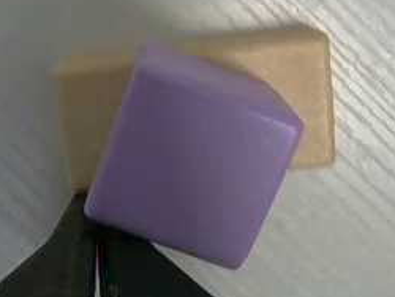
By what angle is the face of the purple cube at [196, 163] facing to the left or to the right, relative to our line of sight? 2° to the right.
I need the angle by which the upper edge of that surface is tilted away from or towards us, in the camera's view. 15° towards us.
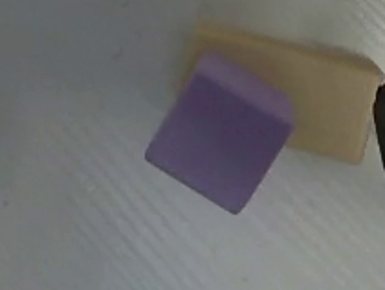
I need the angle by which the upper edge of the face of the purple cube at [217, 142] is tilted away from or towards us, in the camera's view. 16° towards us.
